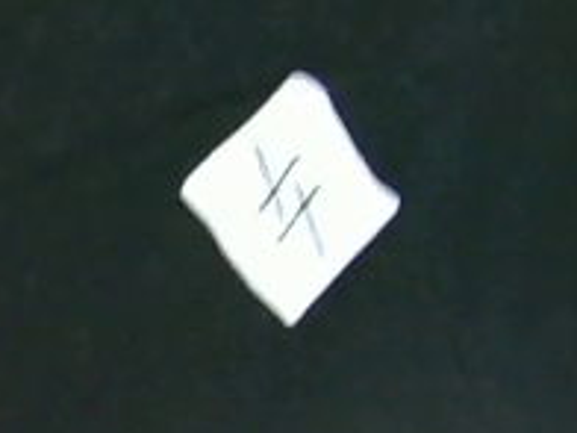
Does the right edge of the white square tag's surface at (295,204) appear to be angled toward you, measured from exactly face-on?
No.

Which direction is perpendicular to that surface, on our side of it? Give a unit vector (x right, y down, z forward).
x=0.65, y=-0.19, z=-0.73

